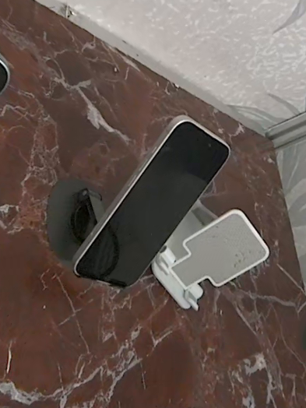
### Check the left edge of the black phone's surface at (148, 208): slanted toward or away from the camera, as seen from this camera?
toward the camera

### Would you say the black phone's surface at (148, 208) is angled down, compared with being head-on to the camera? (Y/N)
Y

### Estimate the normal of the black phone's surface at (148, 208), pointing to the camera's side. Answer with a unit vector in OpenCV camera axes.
x=0.45, y=0.59, z=-0.67

